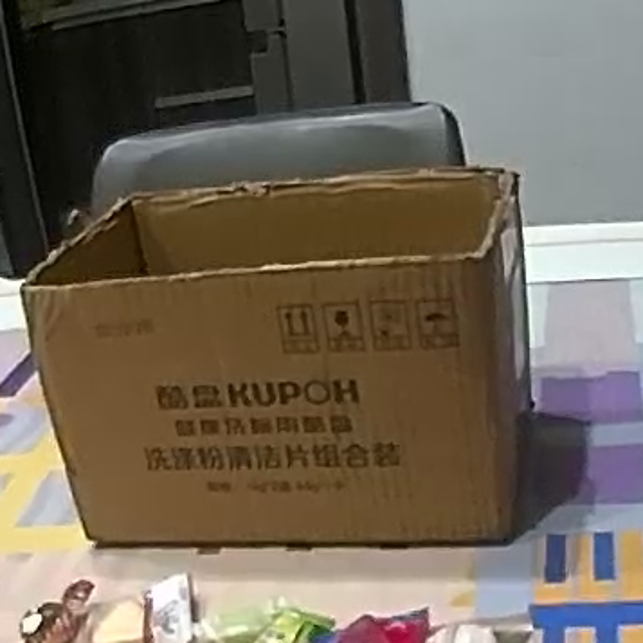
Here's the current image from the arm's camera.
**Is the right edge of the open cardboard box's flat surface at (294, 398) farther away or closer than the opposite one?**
Closer.

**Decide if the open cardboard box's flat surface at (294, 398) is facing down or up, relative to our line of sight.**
Down.

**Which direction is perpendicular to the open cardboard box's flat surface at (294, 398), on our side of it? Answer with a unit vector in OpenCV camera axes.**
x=-0.25, y=0.42, z=-0.87

